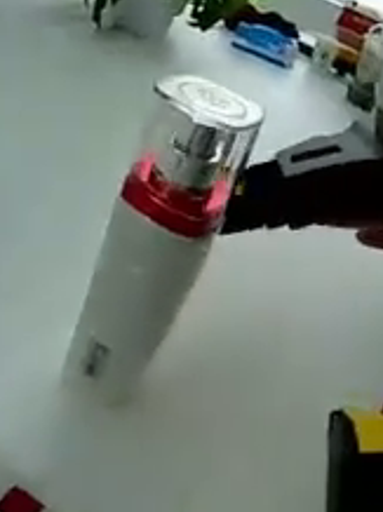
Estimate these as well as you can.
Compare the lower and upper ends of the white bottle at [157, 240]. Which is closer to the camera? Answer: the upper end
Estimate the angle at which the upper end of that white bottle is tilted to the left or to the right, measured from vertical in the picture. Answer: 22° to the right
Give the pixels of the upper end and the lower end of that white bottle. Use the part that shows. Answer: [215, 83] and [92, 395]
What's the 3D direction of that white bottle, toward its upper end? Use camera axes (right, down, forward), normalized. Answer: [0.35, -0.78, -0.52]
